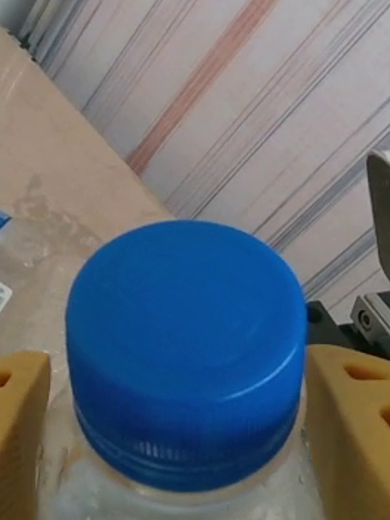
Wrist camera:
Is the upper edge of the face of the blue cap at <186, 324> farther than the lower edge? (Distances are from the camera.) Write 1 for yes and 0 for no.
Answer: 1
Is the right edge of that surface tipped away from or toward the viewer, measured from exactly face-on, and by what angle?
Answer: 3 deg away from the viewer
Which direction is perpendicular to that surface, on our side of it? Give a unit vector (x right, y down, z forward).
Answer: x=0.06, y=-0.58, z=-0.81
